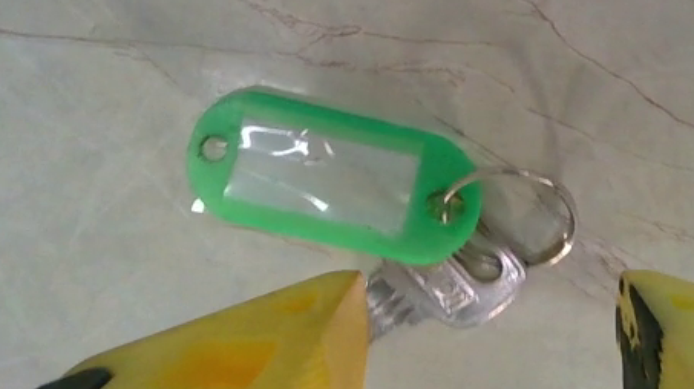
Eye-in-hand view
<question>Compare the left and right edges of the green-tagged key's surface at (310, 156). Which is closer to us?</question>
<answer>the right edge</answer>
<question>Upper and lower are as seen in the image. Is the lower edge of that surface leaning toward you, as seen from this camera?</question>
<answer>no</answer>
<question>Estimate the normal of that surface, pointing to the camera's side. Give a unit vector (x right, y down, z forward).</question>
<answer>[-0.23, 0.52, -0.82]</answer>
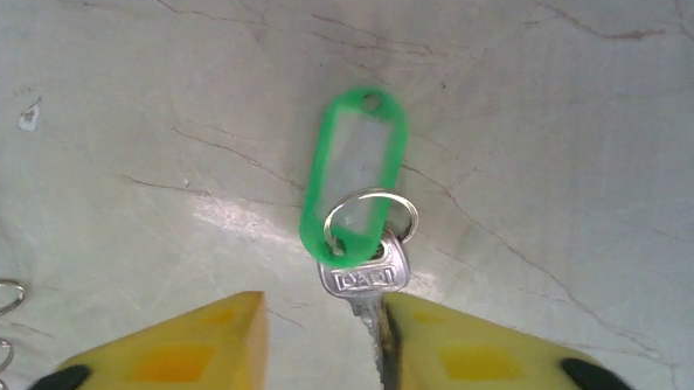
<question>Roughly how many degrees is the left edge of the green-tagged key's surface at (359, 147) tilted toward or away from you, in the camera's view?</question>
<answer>away from me by 2 degrees</answer>
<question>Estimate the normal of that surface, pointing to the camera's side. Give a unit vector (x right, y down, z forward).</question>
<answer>[-0.06, 0.32, -0.94]</answer>
